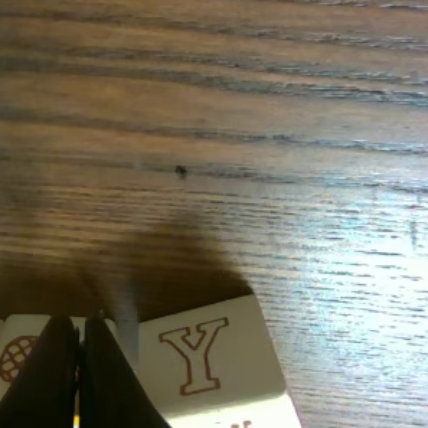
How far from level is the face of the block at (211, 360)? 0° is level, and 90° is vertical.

84°

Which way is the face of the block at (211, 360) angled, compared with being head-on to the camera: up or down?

up

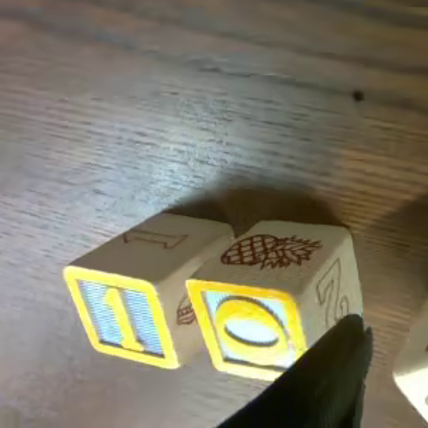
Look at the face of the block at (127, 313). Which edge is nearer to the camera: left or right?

right

